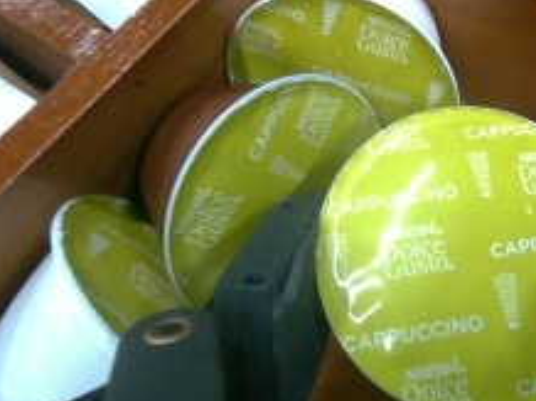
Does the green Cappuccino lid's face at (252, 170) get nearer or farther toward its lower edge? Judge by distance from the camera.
farther
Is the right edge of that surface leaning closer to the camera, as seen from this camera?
no
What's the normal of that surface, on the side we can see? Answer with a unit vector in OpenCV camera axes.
[0.52, 0.24, -0.82]
